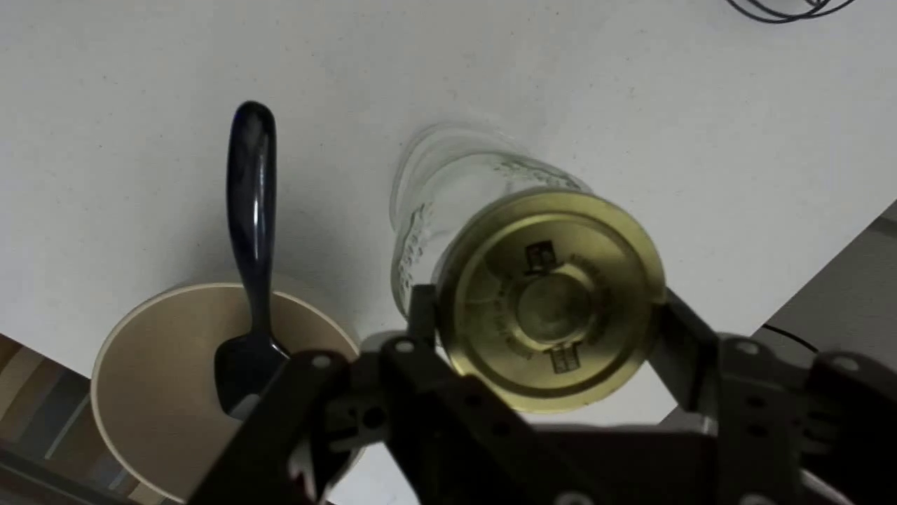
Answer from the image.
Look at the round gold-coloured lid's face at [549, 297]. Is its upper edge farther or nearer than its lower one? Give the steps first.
Normal (right, down, forward): (0.04, 0.18, -0.98)
Result: nearer
